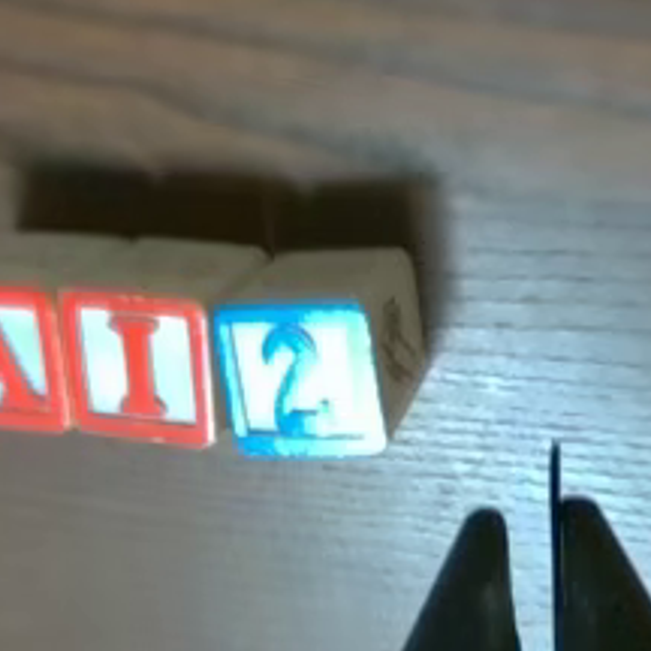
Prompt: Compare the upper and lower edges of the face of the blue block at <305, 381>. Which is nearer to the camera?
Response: upper

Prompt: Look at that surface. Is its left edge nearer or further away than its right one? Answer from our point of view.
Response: further away

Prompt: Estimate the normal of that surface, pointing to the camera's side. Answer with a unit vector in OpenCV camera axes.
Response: x=-0.34, y=0.38, z=-0.86

